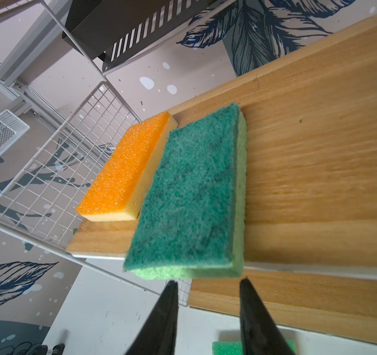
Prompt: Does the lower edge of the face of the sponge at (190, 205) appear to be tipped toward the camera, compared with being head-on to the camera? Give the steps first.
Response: Normal (right, down, forward): (-0.54, -0.60, -0.59)
Result: Yep.

